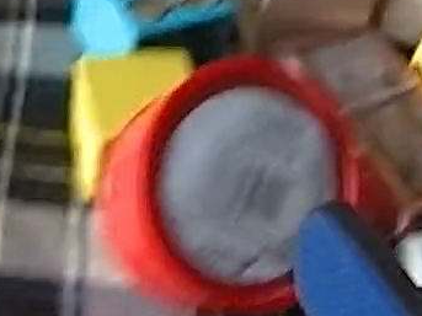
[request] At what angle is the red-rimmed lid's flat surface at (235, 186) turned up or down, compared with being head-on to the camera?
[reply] up by 9°
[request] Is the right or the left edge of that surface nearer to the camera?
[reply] left
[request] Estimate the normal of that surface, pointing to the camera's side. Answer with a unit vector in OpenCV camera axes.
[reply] x=0.37, y=-0.17, z=-0.91
